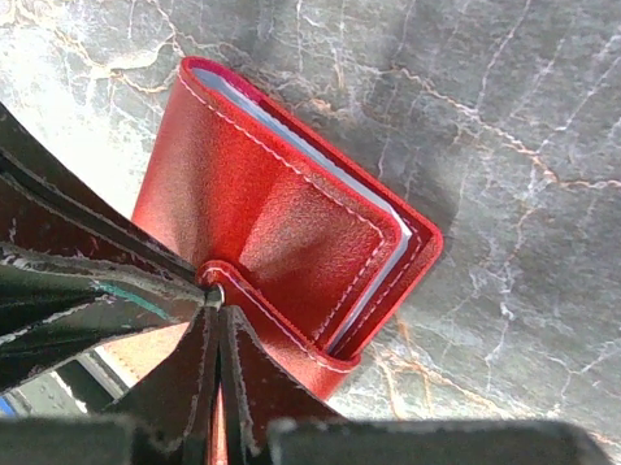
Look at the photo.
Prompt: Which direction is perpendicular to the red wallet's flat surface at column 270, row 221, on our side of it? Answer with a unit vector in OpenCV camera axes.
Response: x=-0.52, y=0.22, z=-0.82

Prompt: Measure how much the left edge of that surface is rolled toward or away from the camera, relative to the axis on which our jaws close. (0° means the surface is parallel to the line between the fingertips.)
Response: away by 40 degrees

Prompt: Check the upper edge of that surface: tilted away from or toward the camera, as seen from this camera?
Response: toward

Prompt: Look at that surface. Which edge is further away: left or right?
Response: left

